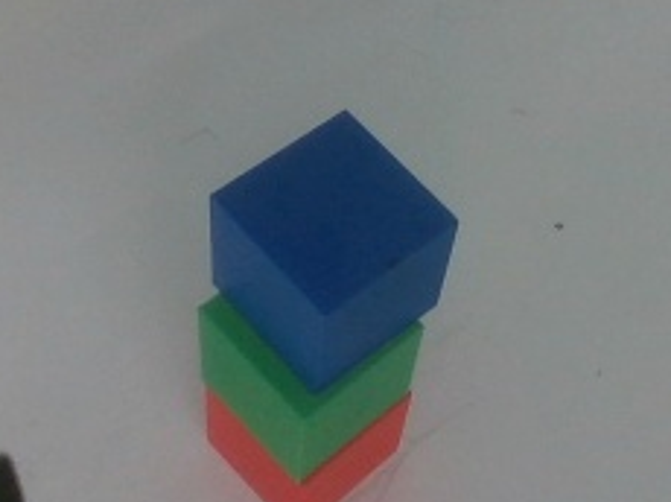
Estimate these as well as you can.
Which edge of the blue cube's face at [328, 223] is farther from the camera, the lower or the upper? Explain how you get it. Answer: Normal (right, down, forward): (0.03, -0.50, -0.87)
Result: Upper.
